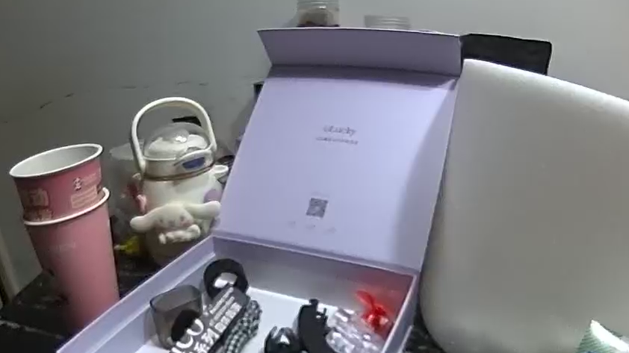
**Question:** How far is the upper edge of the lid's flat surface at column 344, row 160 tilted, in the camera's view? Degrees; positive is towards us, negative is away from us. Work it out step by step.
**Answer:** Normal (right, down, forward): [-0.30, -0.44, -0.85]
Result: -29

